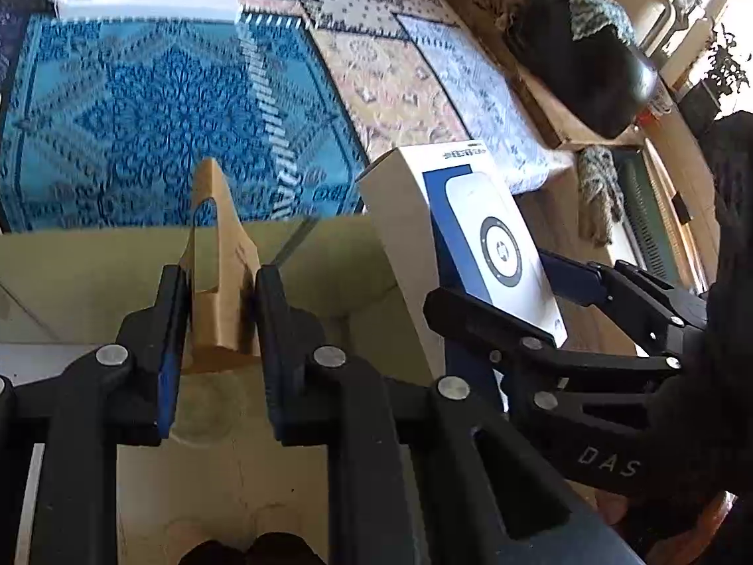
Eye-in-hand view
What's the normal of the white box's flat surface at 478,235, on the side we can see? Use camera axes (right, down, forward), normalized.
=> [0.63, -0.27, -0.73]
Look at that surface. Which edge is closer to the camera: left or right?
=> left
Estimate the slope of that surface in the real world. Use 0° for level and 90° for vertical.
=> 9°
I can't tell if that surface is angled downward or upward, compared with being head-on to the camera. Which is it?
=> up
